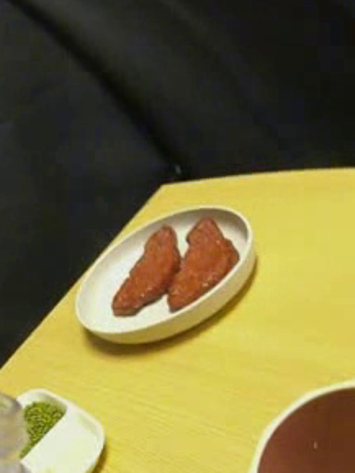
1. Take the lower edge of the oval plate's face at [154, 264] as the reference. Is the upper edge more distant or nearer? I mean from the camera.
More distant
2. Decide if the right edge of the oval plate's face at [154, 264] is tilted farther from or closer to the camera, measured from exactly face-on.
Closer
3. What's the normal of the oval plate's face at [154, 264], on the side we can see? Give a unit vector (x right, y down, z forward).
x=-0.46, y=-0.80, z=-0.38
